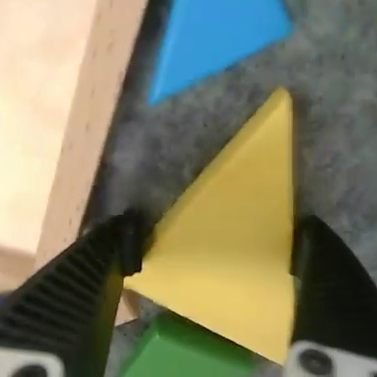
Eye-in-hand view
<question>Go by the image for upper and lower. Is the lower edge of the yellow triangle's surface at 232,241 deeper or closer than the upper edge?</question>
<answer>deeper</answer>
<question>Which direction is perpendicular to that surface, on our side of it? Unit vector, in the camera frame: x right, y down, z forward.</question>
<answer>(-0.02, 0.53, -0.85)</answer>
